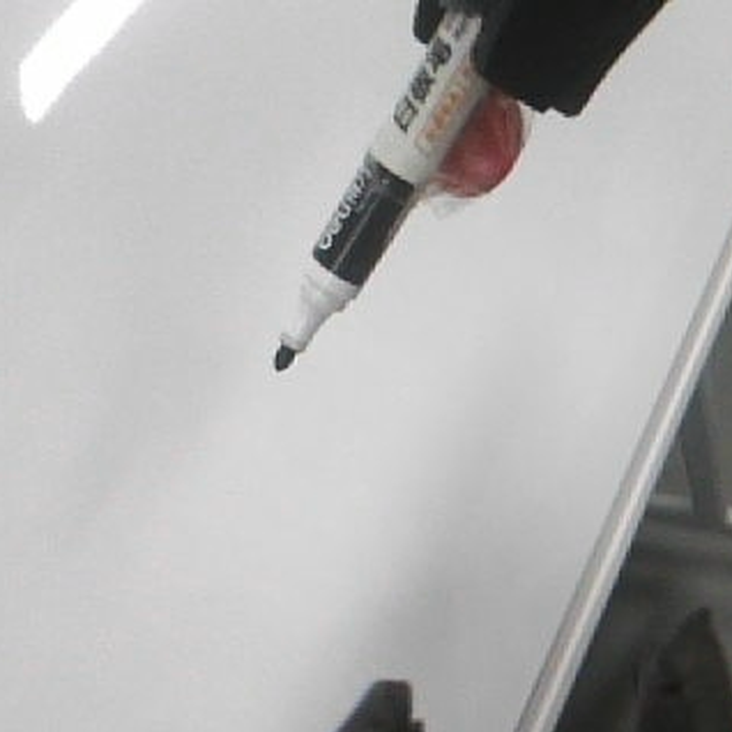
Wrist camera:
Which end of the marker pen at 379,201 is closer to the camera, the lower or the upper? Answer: The upper end.
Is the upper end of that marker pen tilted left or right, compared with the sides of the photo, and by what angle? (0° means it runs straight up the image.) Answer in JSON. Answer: {"direction": "right", "degrees": 31}
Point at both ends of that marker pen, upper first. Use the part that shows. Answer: 485,23 and 278,369
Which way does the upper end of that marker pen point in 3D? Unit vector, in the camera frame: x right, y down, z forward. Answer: (0.48, -0.74, -0.47)
